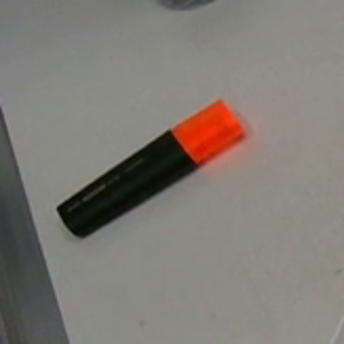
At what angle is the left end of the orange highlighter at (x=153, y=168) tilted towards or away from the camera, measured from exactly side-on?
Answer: 5° away
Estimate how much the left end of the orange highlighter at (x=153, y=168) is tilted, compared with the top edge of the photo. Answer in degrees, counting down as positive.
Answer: 33
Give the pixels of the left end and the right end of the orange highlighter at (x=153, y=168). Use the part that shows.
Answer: (x=66, y=226) and (x=234, y=114)
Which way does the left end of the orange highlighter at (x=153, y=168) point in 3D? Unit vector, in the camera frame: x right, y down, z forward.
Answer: x=-0.80, y=0.60, z=0.08
